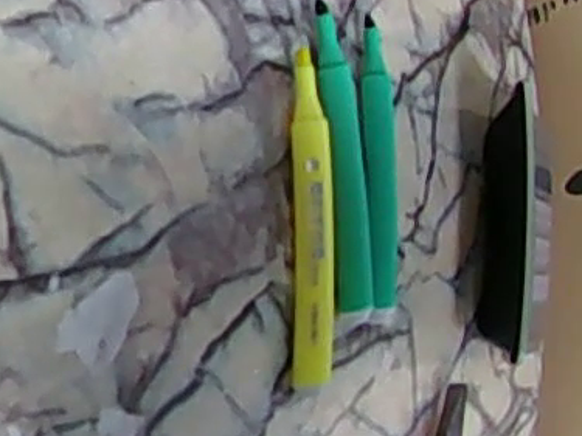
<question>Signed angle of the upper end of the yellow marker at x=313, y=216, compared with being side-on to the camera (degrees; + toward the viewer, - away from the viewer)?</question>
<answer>0</answer>
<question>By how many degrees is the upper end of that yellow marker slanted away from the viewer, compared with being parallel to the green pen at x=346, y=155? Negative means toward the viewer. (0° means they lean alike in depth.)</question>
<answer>5</answer>
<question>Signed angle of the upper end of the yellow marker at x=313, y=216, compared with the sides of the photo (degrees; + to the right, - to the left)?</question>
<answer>-2</answer>
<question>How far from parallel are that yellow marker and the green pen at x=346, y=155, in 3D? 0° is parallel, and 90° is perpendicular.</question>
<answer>6°</answer>
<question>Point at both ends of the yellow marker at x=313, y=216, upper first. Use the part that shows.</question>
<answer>x=301, y=46 and x=311, y=385</answer>
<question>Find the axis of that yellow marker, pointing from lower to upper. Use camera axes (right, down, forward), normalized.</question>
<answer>[-0.07, -1.00, 0.00]</answer>
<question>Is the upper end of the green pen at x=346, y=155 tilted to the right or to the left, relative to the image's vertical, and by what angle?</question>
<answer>6° to the left</answer>
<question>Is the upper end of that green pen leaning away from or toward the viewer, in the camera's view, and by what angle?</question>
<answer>3° toward the viewer</answer>
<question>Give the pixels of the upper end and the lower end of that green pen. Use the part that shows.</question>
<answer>x=323, y=1 and x=356, y=311</answer>
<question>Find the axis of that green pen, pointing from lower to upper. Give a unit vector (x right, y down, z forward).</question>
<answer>[-0.13, -0.99, -0.09]</answer>
